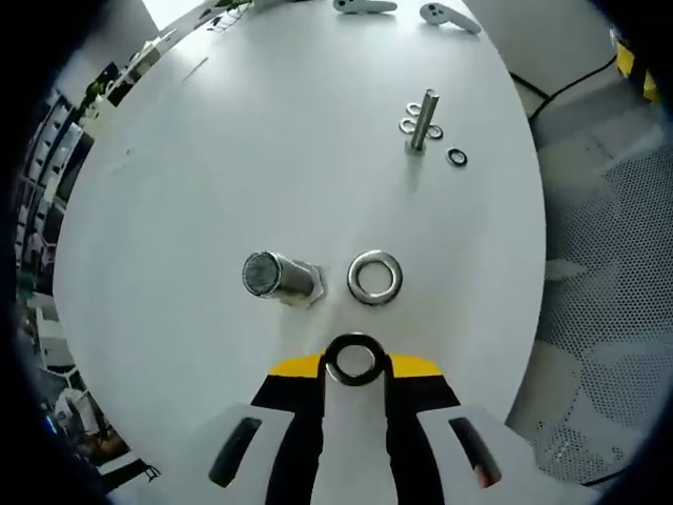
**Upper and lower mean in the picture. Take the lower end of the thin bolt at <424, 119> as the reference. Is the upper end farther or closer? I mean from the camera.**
closer

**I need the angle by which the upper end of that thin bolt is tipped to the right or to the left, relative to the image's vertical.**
18° right

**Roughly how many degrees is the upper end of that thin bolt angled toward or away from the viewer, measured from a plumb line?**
0°

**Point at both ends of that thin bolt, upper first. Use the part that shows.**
<433, 90> and <414, 149>

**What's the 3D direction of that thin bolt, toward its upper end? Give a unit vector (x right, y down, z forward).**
(-0.11, -0.20, -0.97)

